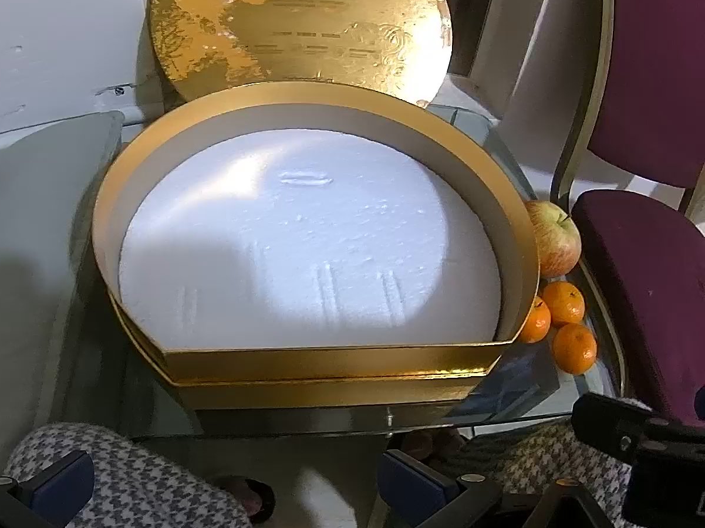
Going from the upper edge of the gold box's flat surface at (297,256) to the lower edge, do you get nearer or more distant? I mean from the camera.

nearer

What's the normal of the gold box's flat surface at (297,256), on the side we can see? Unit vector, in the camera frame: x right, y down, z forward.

[0.17, -0.61, -0.78]

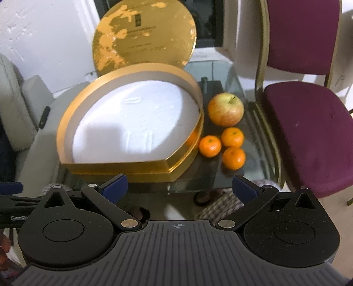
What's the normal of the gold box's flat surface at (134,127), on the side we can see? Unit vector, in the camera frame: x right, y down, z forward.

[-0.13, -0.52, -0.84]

